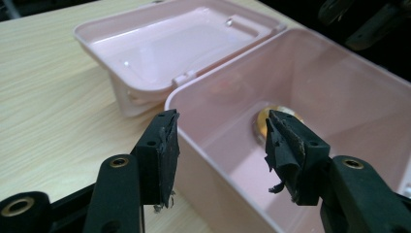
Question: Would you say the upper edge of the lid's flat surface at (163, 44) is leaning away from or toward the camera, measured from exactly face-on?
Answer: Away from the camera

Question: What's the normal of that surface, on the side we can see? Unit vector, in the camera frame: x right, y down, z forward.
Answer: x=0.08, y=-0.66, z=-0.75

